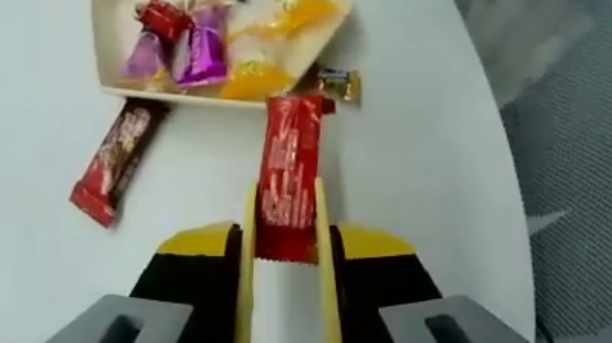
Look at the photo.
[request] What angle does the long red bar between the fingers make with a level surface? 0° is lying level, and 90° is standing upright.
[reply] 1 degree
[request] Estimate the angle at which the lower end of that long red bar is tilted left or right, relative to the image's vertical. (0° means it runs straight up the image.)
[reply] 5 degrees left
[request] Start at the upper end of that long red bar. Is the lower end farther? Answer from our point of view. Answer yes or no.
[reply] No
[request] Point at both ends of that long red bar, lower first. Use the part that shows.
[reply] (281,261) and (295,93)
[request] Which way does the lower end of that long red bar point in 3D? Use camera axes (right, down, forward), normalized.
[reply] [-0.06, 0.95, -0.30]
